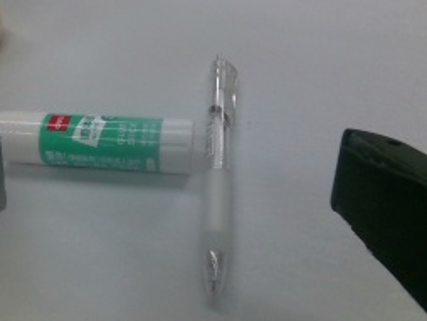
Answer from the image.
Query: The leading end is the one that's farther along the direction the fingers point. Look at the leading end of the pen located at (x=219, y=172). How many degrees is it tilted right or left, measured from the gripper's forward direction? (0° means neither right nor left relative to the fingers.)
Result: 13 degrees right
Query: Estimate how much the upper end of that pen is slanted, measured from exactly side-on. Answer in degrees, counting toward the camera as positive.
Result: -44
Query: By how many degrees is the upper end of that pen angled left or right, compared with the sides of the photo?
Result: 3 degrees right
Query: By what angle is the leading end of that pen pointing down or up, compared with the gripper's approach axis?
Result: 27 degrees up
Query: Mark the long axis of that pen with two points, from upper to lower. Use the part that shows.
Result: (x=225, y=56) and (x=213, y=296)
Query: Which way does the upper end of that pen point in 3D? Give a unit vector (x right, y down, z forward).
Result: (0.06, -0.75, 0.66)
